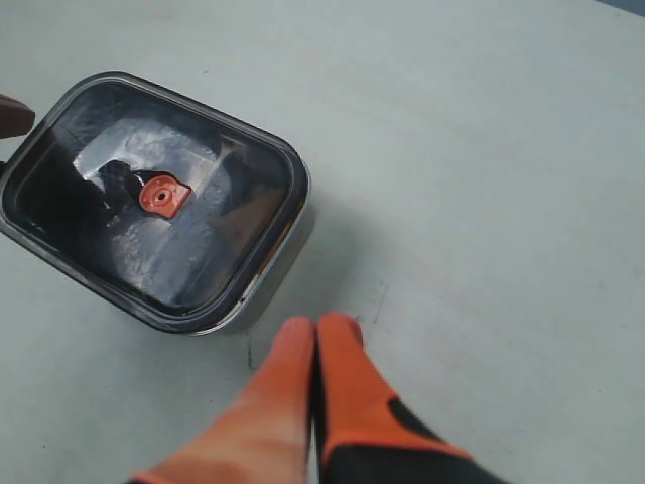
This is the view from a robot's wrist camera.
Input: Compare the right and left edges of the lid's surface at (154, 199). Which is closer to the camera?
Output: Right
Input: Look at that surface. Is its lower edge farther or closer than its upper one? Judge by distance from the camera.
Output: Closer
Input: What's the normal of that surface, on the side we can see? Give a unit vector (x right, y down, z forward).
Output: [-0.17, -0.34, -0.93]
